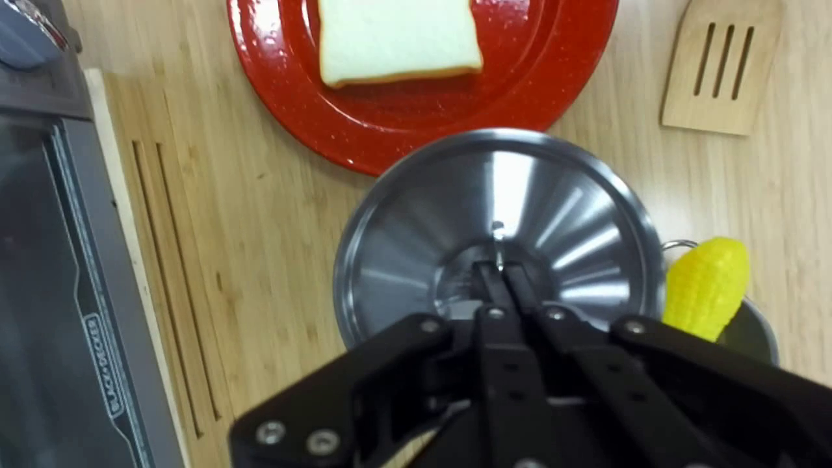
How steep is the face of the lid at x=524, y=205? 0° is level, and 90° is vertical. 6 degrees.
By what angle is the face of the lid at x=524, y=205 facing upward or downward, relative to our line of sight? 0 degrees.
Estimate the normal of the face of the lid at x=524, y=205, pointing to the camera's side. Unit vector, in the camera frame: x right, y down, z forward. x=-0.04, y=0.05, z=-1.00
